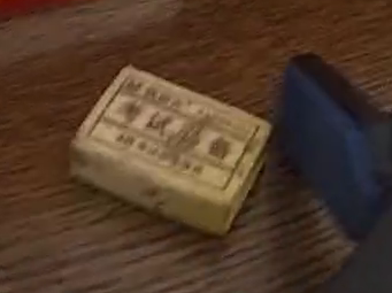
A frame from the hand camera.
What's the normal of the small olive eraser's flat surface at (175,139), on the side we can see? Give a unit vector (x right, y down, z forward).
x=0.05, y=-0.55, z=-0.83
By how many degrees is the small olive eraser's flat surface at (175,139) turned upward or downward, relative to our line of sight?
up by 34 deg
